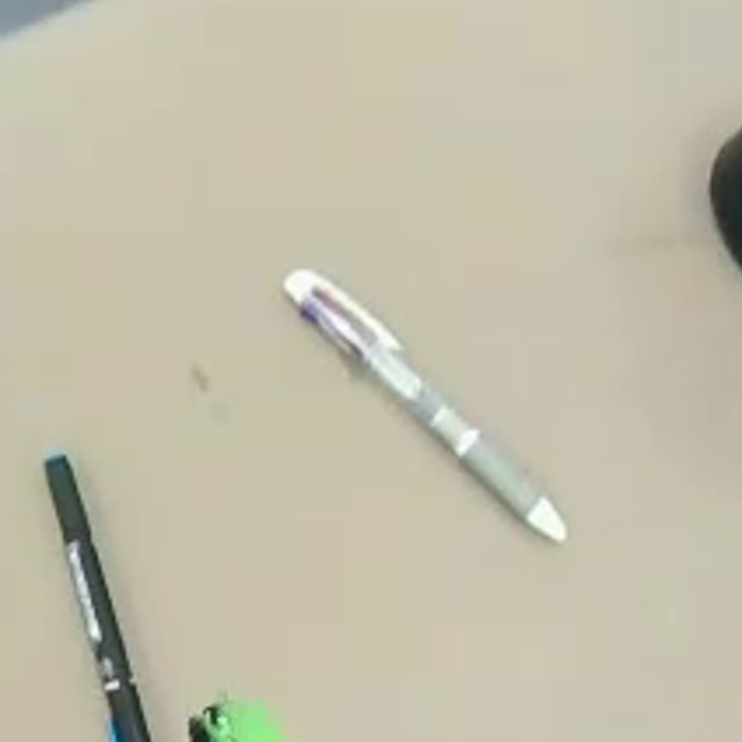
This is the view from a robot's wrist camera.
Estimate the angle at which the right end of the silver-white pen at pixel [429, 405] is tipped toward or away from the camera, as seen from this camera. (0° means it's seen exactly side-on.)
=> toward by 2 degrees
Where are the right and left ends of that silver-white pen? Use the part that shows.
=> [562, 540] and [291, 274]
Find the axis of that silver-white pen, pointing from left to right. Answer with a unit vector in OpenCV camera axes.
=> x=0.73, y=0.68, z=-0.09
